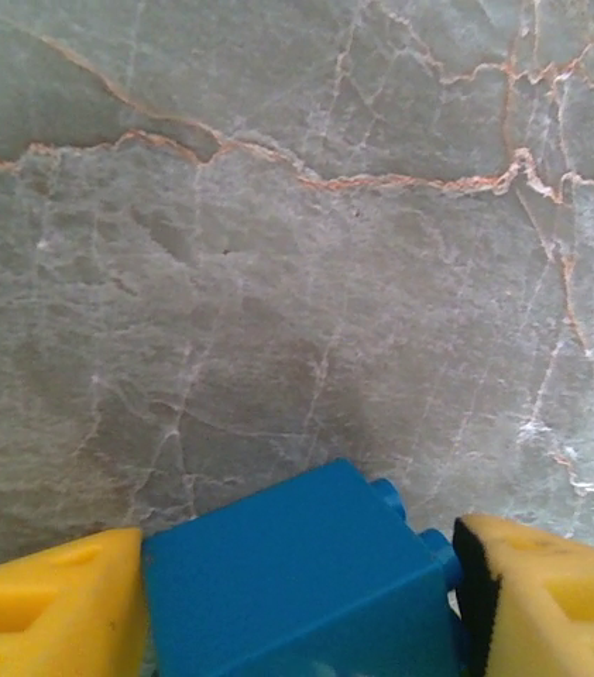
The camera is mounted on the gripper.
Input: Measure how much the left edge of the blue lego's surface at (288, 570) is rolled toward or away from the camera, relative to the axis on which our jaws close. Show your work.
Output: Normal (right, down, forward): [-0.15, -0.91, -0.39]
Line between the fingertips: [1.00, -0.02, -0.03]
Result: away from the camera by 7°
